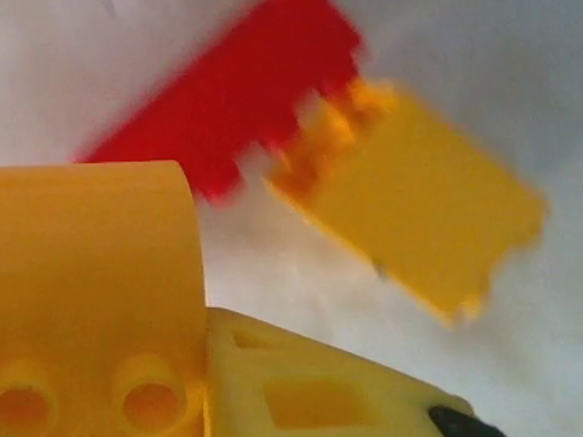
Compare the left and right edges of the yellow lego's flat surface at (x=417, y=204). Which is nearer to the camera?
left

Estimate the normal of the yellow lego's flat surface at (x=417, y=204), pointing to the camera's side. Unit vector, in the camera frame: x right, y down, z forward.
x=0.29, y=0.23, z=-0.93

